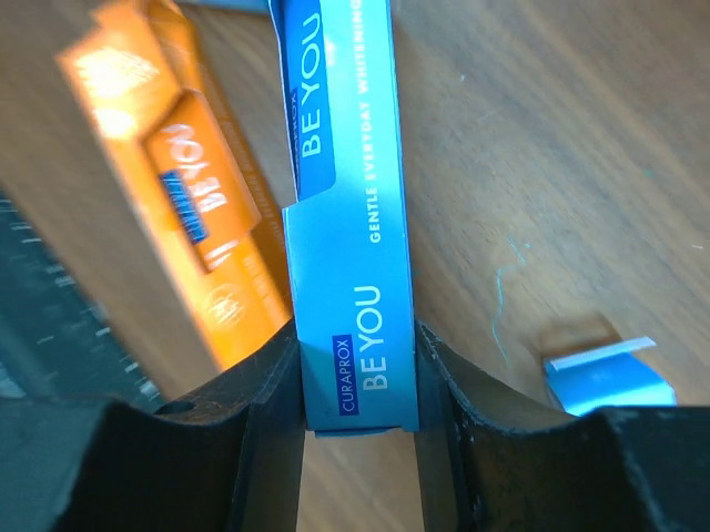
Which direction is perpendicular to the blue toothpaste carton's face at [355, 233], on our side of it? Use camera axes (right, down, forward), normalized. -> x=-0.09, y=0.03, z=-1.00
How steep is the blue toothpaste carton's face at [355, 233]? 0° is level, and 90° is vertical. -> 7 degrees.
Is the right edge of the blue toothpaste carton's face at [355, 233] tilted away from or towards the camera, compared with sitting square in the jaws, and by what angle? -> Towards the camera by 4 degrees.
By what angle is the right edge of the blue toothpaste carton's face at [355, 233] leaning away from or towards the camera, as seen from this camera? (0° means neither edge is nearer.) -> Towards the camera by 5 degrees.
